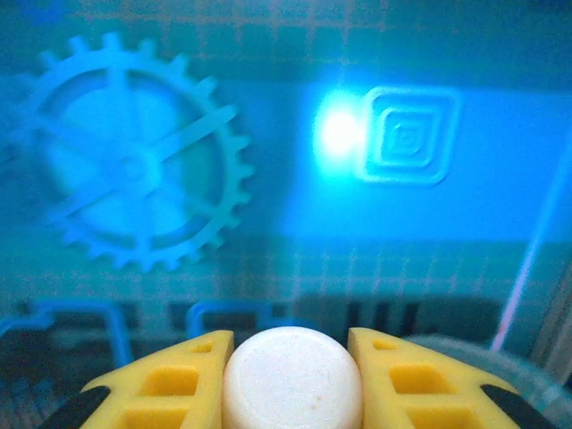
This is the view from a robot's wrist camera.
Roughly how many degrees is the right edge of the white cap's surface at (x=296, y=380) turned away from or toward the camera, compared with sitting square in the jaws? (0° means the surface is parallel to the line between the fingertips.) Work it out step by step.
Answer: Normal (right, down, forward): [0.11, -0.86, -0.49]
Line between the fingertips: [1.00, -0.01, -0.01]
Result: away by 7 deg
